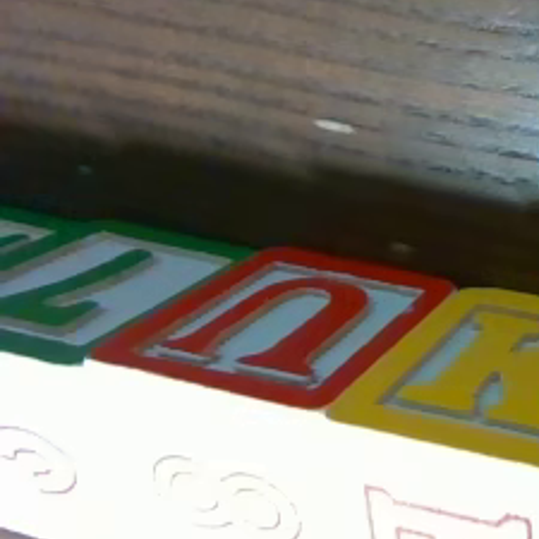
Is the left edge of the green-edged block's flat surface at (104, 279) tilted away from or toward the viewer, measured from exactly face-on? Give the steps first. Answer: Normal (right, down, forward): (-0.18, -0.88, -0.44)
Result: Away
